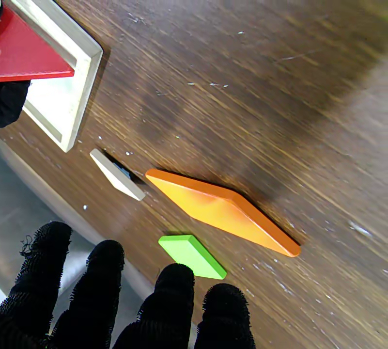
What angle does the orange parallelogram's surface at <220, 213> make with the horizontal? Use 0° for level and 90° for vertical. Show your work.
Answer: Normal (right, down, forward): [-0.51, 0.65, -0.56]
Up: [-0.53, 0.64, -0.56]
Result: 1°
